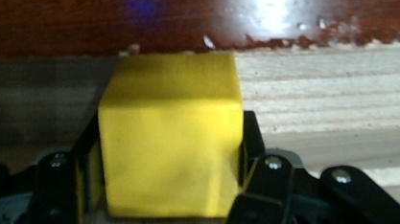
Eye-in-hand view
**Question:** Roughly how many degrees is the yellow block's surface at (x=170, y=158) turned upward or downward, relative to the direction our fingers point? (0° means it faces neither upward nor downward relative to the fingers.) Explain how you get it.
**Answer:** Normal (right, down, forward): [0.03, 0.52, -0.85]
Fingers: [0.00, -0.41, 0.91]
Result: down by 7 degrees

